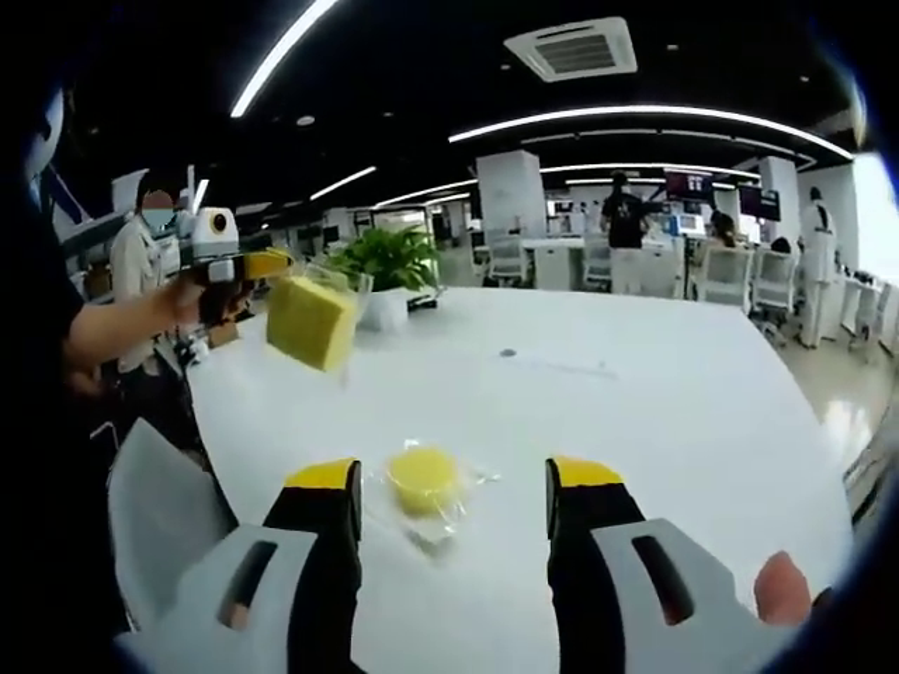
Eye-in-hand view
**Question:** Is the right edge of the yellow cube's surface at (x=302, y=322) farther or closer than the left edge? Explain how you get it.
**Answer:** Normal (right, down, forward): [-0.12, 0.08, -0.99]
Result: closer

